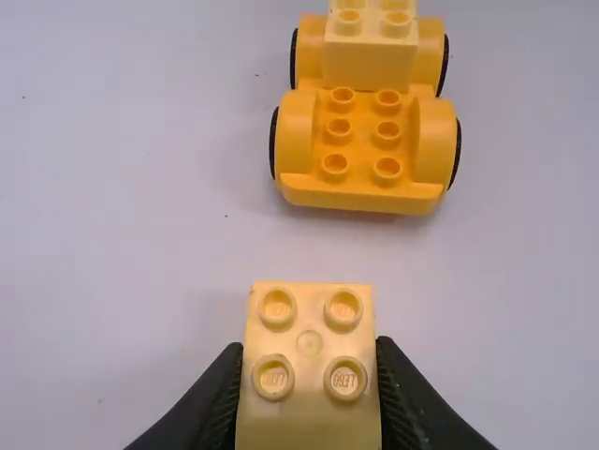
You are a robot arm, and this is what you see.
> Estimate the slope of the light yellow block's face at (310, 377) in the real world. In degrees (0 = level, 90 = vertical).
4 degrees.
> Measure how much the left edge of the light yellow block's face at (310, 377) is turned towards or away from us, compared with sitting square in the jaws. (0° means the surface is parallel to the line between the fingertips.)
0 degrees.
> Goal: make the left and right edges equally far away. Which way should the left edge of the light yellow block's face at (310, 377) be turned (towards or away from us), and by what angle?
0 degrees.
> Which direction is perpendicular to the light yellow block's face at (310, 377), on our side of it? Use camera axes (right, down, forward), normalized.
[-0.02, -0.47, -0.88]
